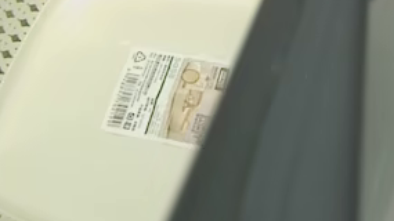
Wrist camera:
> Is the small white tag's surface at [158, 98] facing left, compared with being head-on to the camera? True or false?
true
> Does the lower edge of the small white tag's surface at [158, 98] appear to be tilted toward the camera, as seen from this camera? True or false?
true
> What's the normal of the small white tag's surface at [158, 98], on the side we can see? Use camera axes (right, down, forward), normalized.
[-0.38, -0.27, -0.89]
